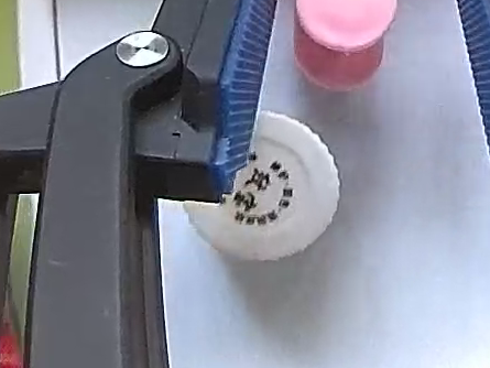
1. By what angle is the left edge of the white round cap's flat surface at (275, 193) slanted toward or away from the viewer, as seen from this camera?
Away by 1 degree
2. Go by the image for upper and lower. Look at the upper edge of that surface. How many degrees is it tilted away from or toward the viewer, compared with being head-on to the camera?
Toward by 2 degrees
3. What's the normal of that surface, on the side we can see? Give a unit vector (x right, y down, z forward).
(-0.06, 0.03, -1.00)
